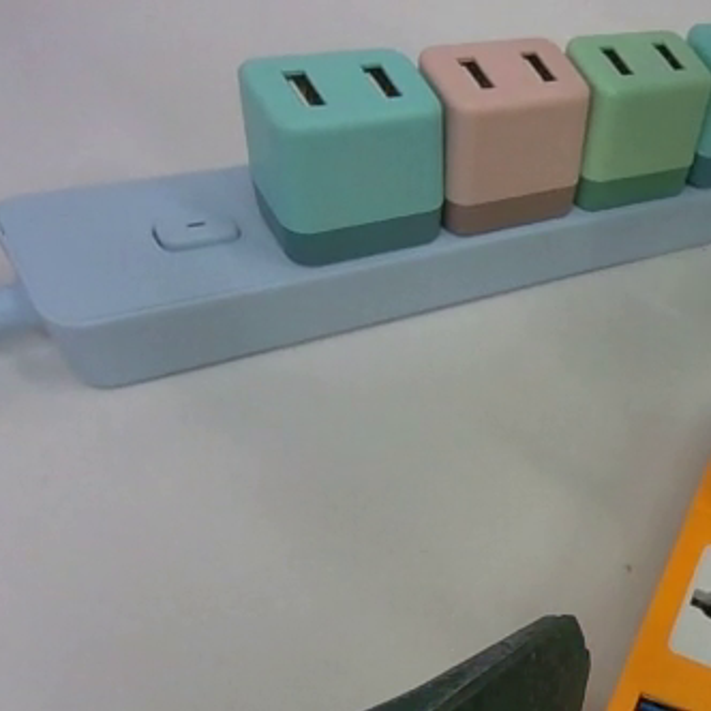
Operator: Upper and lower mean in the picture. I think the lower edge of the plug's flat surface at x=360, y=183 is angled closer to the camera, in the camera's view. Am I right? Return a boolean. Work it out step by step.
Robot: Normal (right, down, forward): x=0.38, y=0.70, z=-0.61
Result: False
